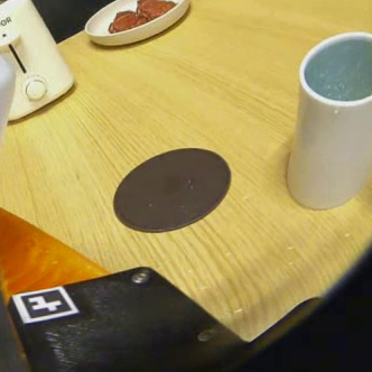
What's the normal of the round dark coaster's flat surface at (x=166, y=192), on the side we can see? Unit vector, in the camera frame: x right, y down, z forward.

(-0.13, -0.67, -0.73)

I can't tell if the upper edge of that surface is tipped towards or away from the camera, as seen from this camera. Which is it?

away from the camera

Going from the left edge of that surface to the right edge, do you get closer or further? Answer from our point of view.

closer

